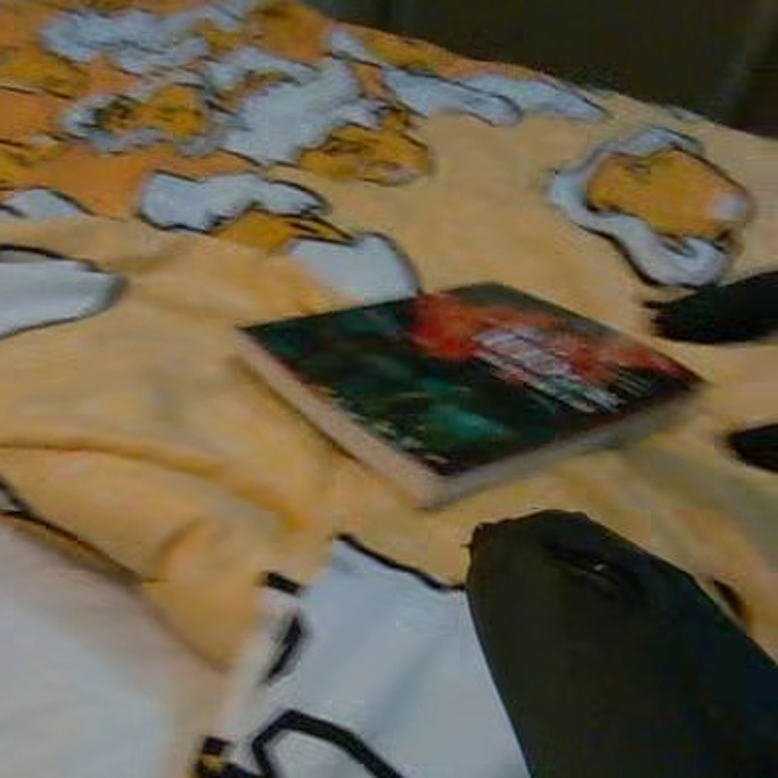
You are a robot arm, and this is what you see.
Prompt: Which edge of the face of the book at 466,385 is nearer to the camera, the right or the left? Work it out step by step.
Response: Normal (right, down, forward): x=0.23, y=-0.86, z=-0.47
Result: the left edge

